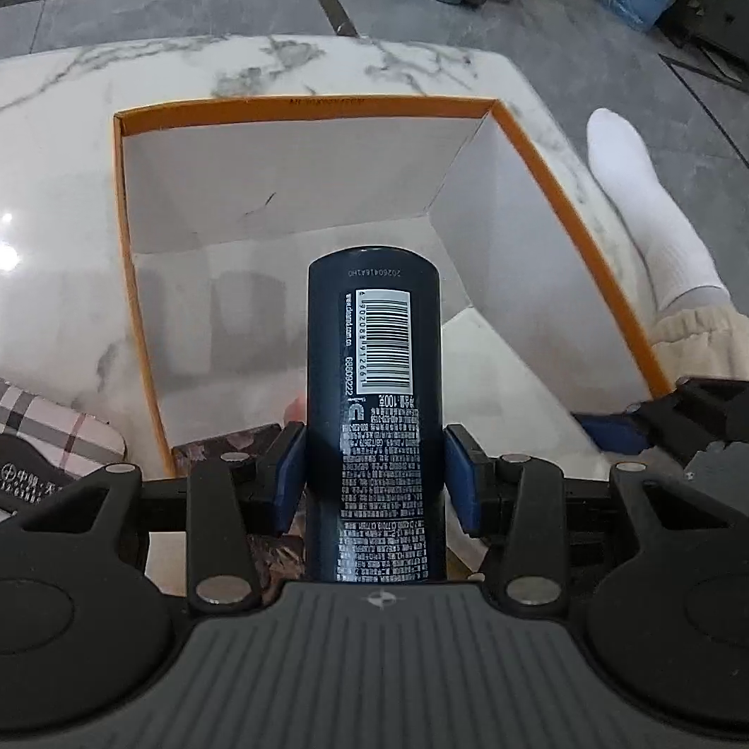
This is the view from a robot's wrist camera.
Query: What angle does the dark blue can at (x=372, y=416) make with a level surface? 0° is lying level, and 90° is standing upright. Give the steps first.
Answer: Ends: upper (x=368, y=246); lower (x=376, y=585)
Axis, lower to upper (right, down, forward): [-0.02, -0.98, 0.18]
Up: [0.29, -0.37, -0.88]
Result: 11 degrees.
